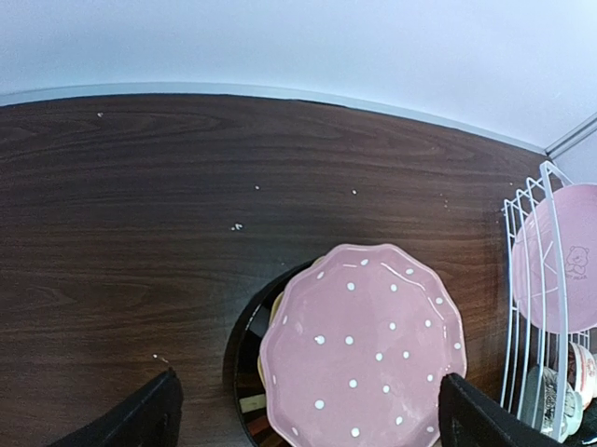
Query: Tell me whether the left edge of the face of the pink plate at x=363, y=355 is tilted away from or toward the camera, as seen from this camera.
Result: toward the camera
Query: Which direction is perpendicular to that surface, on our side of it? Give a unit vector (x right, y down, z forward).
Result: (0.35, -0.34, -0.88)
